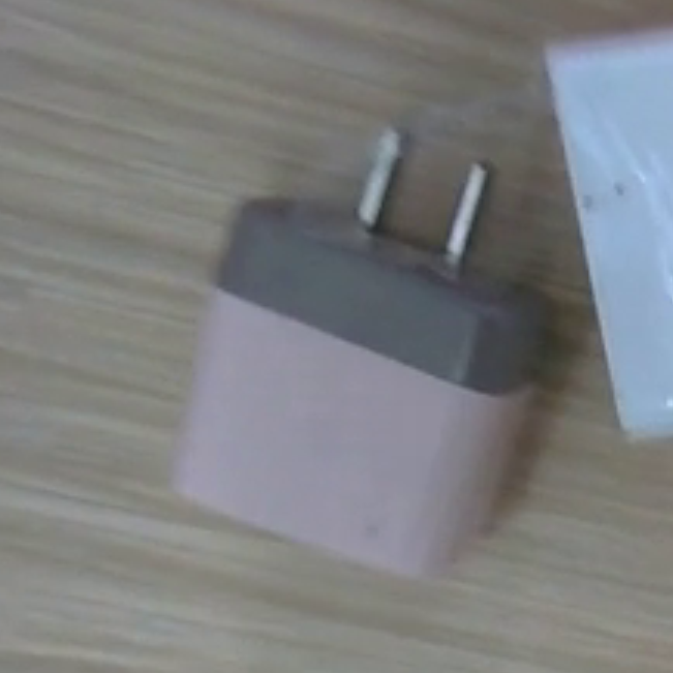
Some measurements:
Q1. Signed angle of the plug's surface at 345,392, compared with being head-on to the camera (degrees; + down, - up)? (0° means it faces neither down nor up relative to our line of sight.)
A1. 12

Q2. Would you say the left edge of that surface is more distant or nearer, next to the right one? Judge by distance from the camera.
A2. More distant.

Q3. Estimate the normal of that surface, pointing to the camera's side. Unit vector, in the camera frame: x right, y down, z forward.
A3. [-0.38, 0.15, -0.91]

